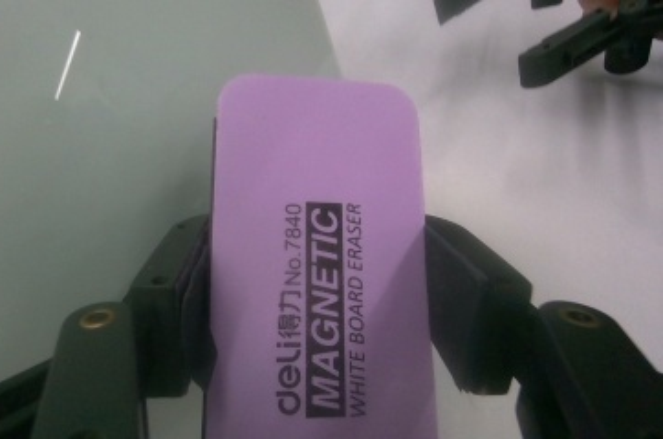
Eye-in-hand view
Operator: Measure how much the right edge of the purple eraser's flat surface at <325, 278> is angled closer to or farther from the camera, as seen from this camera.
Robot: 13 deg farther
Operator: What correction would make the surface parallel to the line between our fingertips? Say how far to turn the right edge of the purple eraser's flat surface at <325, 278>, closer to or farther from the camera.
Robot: Turn it 5 deg closer to the camera
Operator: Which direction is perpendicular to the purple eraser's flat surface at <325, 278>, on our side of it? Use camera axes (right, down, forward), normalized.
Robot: x=0.23, y=-0.20, z=-0.95
